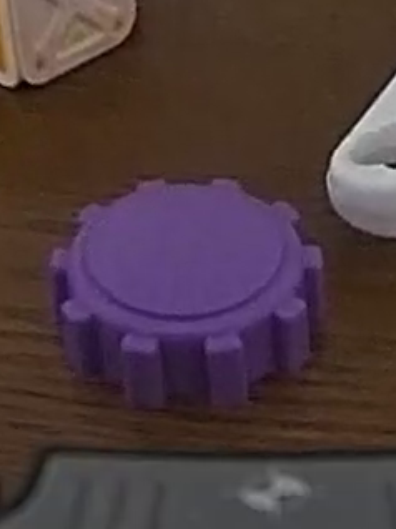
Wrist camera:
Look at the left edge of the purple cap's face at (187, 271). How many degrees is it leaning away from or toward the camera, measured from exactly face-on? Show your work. Normal (right, down, forward): [-0.06, -0.70, -0.72]
Result: 5° away
